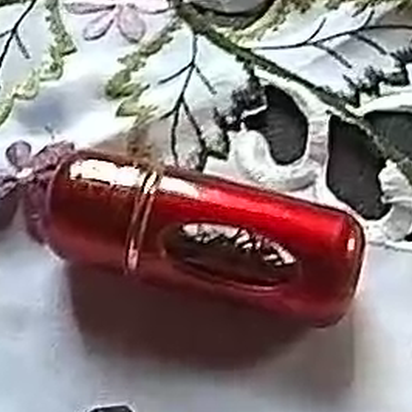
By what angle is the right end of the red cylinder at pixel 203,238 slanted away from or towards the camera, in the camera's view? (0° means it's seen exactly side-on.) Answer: 6° towards
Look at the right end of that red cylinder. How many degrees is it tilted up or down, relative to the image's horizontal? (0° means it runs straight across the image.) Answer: 16° down
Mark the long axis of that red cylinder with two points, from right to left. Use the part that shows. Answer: 357,283 and 47,194
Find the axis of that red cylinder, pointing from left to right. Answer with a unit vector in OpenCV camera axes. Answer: (0.96, 0.25, -0.11)
